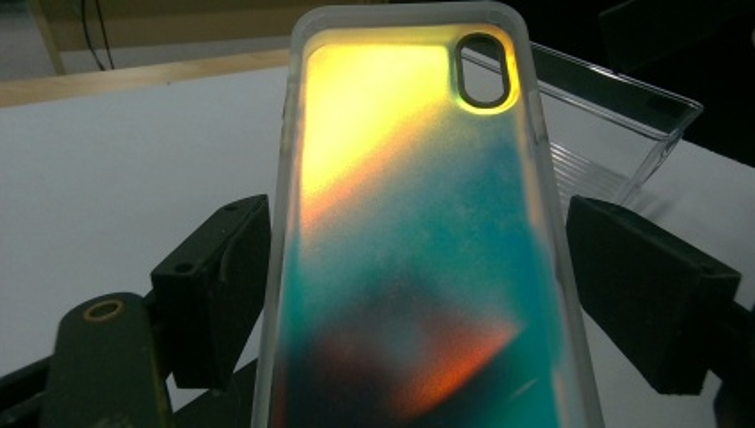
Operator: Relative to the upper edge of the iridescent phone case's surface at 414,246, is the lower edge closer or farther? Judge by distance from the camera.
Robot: Closer.
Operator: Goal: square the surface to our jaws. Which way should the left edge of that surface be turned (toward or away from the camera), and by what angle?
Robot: Turn it toward the camera by 3 degrees.
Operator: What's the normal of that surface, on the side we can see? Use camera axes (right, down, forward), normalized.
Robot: (-0.05, -0.36, -0.93)
